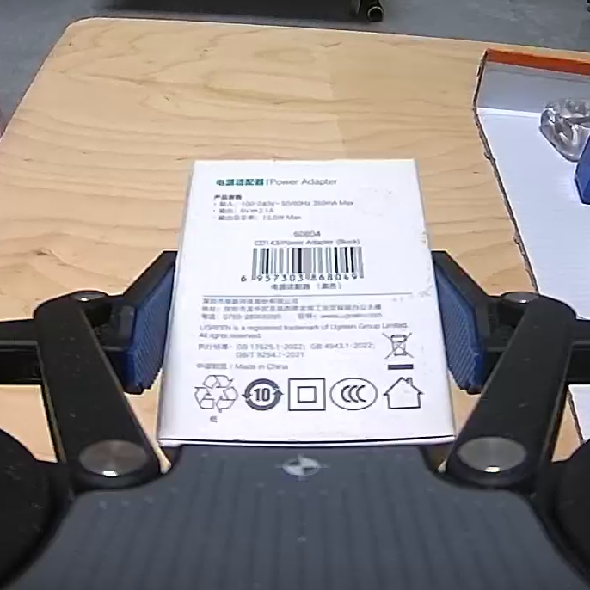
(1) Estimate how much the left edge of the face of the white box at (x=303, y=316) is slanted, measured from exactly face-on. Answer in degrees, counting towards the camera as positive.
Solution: -1
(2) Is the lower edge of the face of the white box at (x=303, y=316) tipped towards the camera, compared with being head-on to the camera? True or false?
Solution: True
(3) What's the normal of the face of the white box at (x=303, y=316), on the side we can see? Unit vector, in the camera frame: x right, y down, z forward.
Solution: [-0.02, -0.53, -0.85]
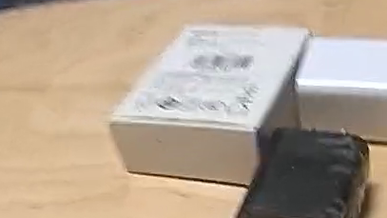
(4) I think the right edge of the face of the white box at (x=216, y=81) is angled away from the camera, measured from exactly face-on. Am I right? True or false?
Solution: False
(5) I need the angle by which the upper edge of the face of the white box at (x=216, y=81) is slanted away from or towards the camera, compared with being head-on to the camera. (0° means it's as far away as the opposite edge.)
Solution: 60° away from the camera
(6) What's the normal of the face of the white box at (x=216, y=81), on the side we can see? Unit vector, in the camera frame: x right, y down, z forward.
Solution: [-0.19, -0.83, -0.52]
